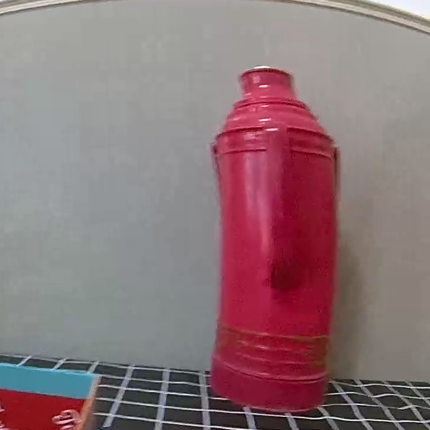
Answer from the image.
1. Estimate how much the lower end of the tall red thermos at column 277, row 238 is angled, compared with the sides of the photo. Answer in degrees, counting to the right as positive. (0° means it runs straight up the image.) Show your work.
Ends: lower column 269, row 410; upper column 254, row 67
Result: 3
